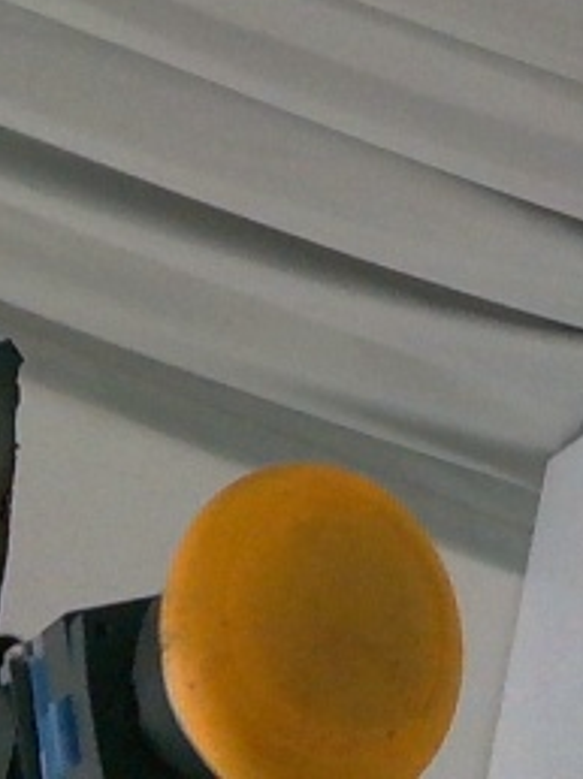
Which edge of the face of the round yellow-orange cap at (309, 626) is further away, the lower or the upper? Upper
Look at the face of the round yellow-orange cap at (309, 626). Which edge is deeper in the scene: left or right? Right
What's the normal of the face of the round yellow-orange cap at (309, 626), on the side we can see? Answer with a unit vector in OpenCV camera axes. [0.40, -0.32, -0.86]
